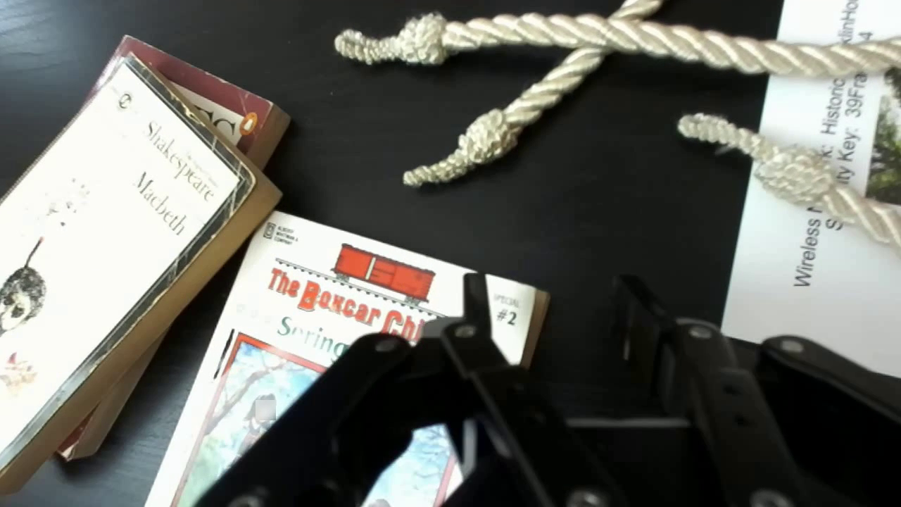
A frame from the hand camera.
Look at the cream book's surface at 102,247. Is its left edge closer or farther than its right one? farther
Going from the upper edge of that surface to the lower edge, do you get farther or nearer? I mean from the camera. nearer
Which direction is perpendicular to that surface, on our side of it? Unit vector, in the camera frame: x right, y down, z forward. (-0.27, -0.18, -0.94)
